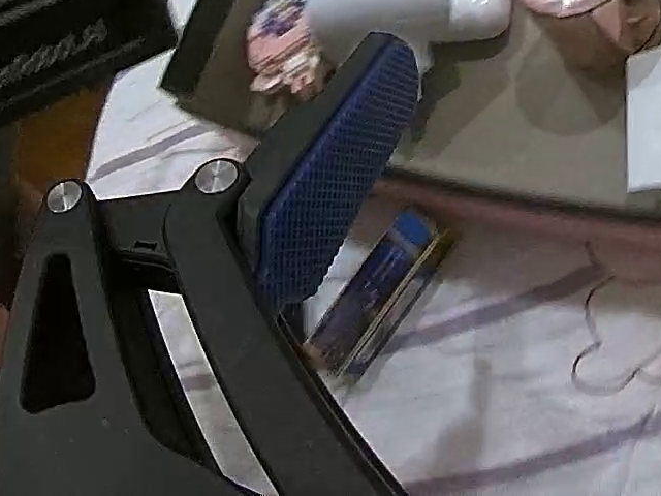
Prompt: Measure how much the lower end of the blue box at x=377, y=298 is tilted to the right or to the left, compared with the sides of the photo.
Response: 36 degrees left.

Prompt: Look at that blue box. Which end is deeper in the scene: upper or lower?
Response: Lower.

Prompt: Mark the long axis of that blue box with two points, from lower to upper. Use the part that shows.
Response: x=322, y=373 and x=434, y=220

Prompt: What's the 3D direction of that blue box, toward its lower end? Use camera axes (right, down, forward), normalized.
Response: (-0.58, 0.77, 0.26)

